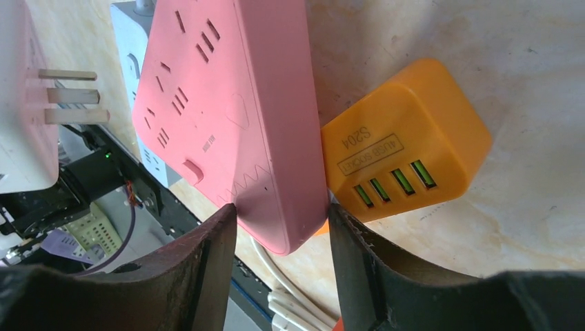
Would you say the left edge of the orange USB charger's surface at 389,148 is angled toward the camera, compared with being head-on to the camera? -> nope
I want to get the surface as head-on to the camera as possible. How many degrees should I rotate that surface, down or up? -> turn it up by 30°
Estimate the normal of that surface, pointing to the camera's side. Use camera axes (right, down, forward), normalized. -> (-0.61, 0.50, -0.62)
